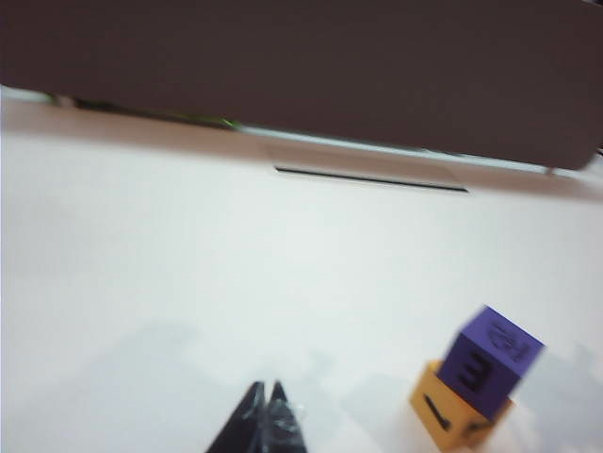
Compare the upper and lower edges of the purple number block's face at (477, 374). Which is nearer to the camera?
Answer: The upper edge.
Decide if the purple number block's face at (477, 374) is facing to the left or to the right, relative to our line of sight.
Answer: To the left.
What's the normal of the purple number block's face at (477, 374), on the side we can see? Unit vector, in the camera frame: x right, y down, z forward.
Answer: [-0.70, 0.25, -0.67]
